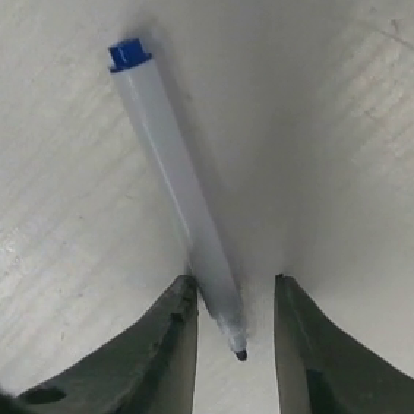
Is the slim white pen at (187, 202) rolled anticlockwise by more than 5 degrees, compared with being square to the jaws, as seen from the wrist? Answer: Yep.
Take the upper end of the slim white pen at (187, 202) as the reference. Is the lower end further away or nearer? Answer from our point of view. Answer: Further away.
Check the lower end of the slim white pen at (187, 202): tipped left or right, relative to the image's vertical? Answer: Right.
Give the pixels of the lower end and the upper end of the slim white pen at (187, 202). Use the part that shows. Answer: (248, 358) and (125, 40)
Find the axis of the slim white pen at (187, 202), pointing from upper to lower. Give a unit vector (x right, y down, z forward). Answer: x=0.32, y=0.87, z=0.38
